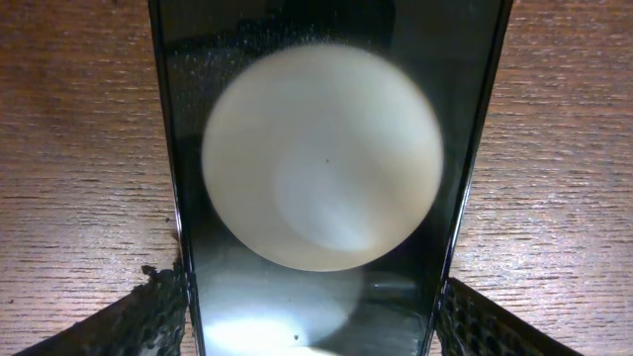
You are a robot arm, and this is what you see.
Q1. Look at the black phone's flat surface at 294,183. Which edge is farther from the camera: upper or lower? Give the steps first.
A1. Normal (right, down, forward): x=-0.02, y=0.36, z=-0.93
Result: Lower.

